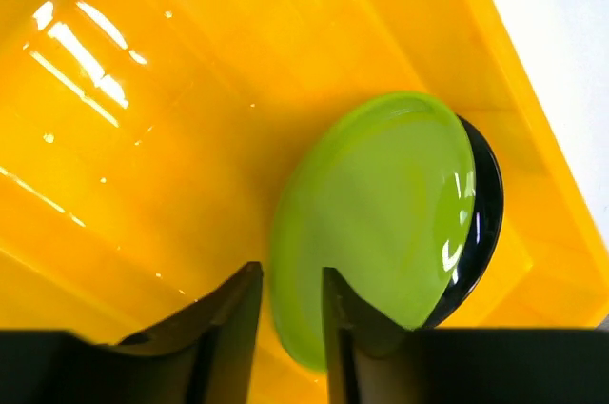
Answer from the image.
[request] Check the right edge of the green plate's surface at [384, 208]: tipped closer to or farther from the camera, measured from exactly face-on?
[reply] Farther from the camera.
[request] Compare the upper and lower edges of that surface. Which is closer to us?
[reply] The upper edge.
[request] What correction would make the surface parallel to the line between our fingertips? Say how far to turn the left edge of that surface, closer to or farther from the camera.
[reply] Turn it 16 deg farther from the camera.
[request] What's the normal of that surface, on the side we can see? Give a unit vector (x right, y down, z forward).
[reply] [0.27, 0.16, -0.95]
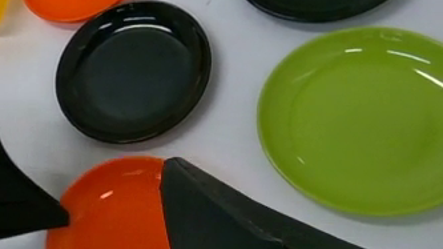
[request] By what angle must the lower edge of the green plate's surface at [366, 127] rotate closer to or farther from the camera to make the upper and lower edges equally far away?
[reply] Turn it 21 deg farther from the camera.
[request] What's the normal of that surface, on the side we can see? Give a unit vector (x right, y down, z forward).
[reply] [-0.14, -0.37, -0.92]
